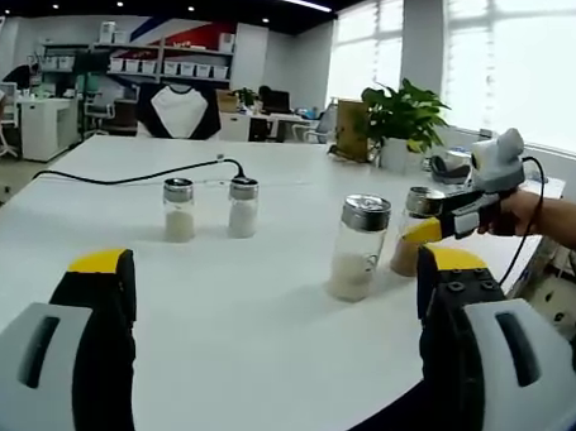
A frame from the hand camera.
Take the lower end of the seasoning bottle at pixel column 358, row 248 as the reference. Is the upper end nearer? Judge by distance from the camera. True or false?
True.
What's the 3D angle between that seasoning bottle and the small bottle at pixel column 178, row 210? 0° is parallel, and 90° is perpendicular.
3°.
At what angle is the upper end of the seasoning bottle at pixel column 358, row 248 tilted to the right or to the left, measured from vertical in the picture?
14° to the right.
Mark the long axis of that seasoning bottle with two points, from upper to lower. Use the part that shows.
column 370, row 195 and column 343, row 300
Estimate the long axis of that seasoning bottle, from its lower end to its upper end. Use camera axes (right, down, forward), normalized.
[0.12, -0.92, -0.38]
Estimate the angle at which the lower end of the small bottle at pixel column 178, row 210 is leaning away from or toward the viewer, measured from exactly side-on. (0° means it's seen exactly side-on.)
22° away from the viewer.
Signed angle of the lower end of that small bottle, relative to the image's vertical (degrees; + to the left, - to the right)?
-3
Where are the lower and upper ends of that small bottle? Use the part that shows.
column 181, row 242 and column 177, row 178
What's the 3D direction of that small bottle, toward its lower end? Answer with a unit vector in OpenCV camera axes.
[-0.07, 0.92, 0.38]
